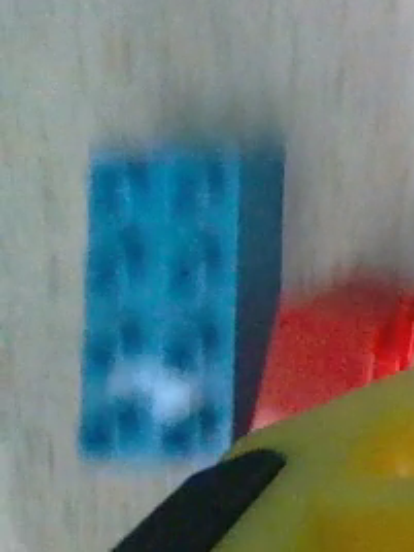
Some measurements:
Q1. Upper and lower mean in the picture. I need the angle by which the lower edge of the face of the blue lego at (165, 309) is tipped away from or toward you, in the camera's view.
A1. away by 12 deg

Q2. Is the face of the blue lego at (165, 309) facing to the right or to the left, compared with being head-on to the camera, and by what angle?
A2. left by 29 deg

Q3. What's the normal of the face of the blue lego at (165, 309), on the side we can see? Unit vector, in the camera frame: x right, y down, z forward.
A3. x=-0.45, y=0.15, z=-0.88

